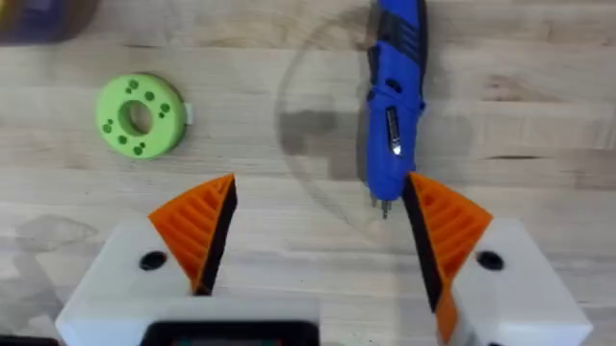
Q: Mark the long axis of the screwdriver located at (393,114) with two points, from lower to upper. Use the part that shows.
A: (383,218) and (404,0)
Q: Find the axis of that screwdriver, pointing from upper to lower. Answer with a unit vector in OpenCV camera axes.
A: (-0.05, 0.97, 0.24)
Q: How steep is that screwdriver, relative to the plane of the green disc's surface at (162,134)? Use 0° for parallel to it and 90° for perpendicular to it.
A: 2°.
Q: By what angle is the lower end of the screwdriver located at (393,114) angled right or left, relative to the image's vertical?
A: 6° left.
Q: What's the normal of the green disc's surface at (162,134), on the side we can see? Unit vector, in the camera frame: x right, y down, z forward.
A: (-0.09, 0.28, -0.96)
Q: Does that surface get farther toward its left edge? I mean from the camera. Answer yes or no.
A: Yes.
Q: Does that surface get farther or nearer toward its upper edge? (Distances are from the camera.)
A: Nearer.
